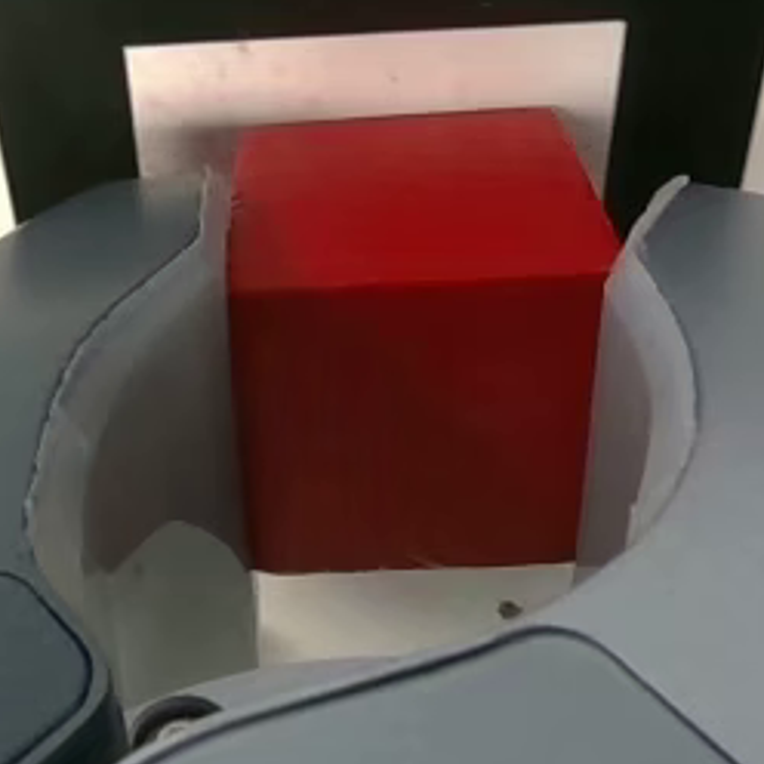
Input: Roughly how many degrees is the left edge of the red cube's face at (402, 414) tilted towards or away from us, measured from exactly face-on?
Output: 4 deg towards.
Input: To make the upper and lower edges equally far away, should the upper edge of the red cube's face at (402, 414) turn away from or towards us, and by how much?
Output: Turn it 32 deg away from us.
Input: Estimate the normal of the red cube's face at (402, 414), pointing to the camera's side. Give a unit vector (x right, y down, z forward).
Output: x=0.05, y=0.51, z=-0.86
